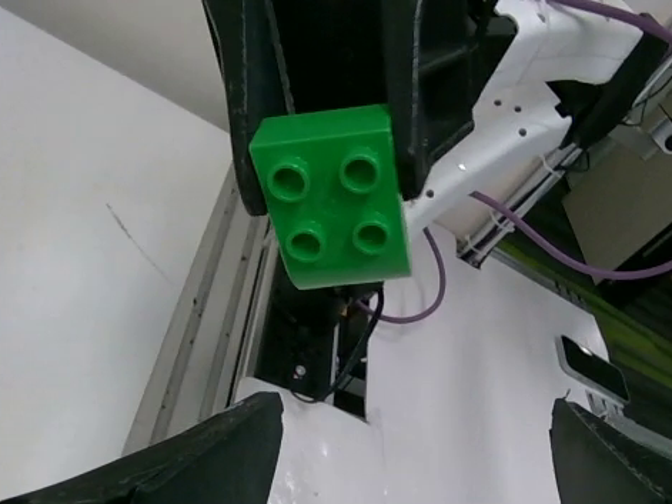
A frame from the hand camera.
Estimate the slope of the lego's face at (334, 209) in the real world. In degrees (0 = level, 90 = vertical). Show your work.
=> Normal (right, down, forward): [-0.10, 0.46, -0.88]
Up: [0.50, -0.66, -0.56]
Result: 82 degrees.
